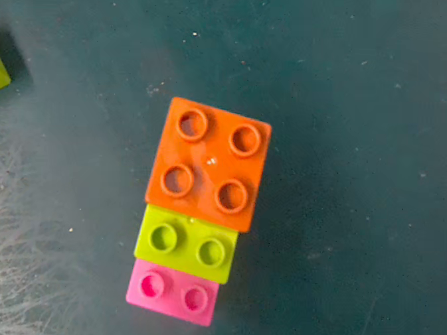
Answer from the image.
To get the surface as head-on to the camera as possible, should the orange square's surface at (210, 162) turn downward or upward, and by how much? turn it 7° downward
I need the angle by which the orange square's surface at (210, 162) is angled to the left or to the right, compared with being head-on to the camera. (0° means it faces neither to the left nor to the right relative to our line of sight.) 8° to the right
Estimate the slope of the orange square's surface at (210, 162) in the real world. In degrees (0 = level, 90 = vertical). 3°
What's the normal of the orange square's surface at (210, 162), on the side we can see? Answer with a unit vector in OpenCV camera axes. (0.17, -0.11, -0.98)
